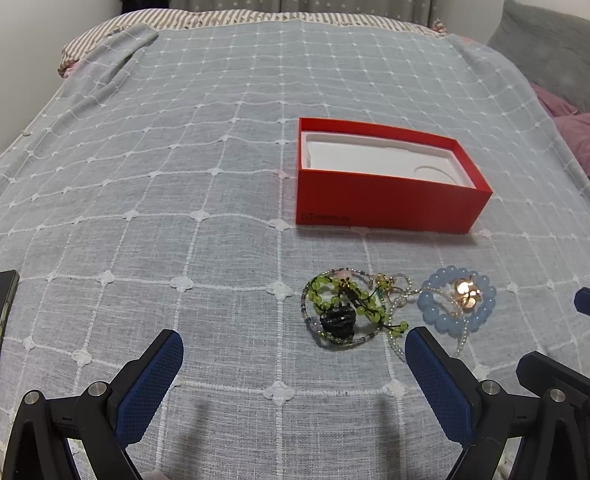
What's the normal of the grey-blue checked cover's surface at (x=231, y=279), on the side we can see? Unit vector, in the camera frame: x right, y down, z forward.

(0.04, -0.65, -0.76)

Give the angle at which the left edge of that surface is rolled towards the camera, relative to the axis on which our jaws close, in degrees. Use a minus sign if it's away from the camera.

2

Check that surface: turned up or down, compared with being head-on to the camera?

Up.

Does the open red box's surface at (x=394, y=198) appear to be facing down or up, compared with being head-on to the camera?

Down.

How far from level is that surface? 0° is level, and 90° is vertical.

89°.

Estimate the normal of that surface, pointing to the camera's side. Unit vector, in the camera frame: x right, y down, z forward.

(-0.03, 0.76, -0.65)

